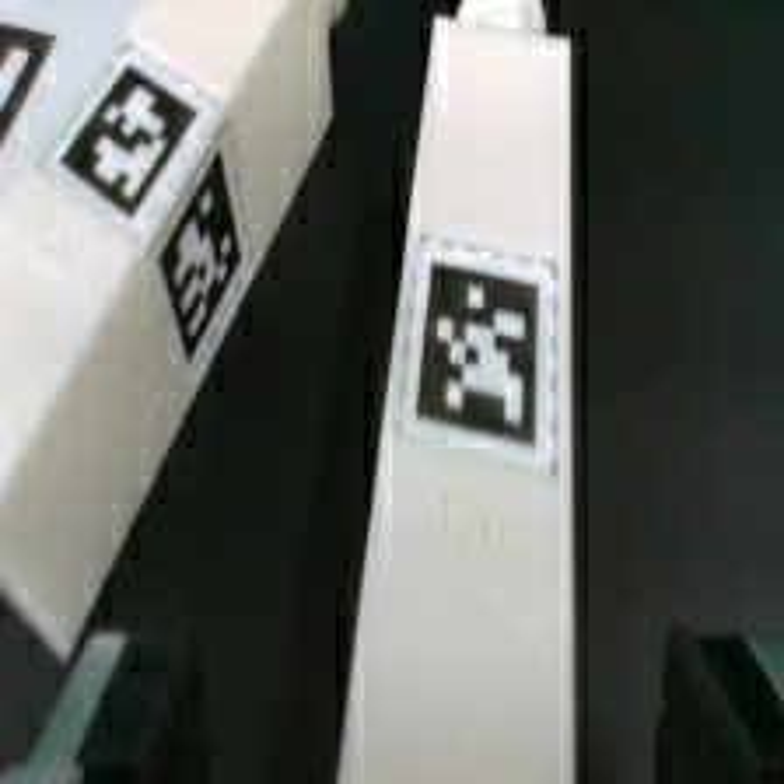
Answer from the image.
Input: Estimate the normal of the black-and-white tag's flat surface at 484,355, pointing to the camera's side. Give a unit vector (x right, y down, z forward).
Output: (-0.02, -0.59, -0.81)
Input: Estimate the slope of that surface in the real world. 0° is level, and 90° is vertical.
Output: 1°.
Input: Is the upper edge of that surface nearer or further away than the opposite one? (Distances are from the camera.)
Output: Further away.
